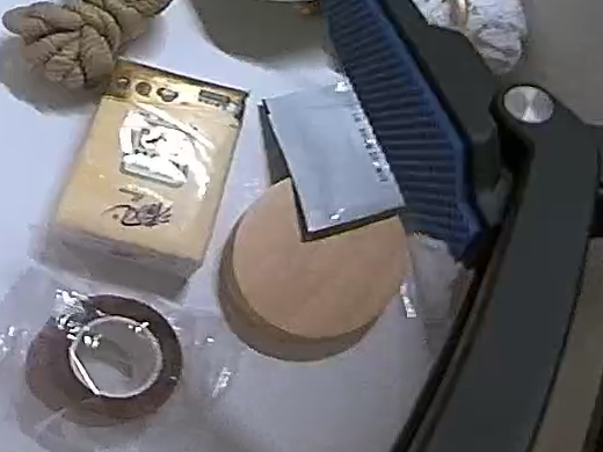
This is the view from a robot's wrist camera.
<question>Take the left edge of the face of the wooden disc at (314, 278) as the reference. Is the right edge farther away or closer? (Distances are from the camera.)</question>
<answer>Farther away.</answer>
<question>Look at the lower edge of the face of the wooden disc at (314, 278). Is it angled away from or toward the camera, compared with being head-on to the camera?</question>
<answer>Toward the camera.</answer>
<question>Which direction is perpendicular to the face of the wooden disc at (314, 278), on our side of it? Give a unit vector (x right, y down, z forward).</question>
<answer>[0.29, -0.23, -0.93]</answer>
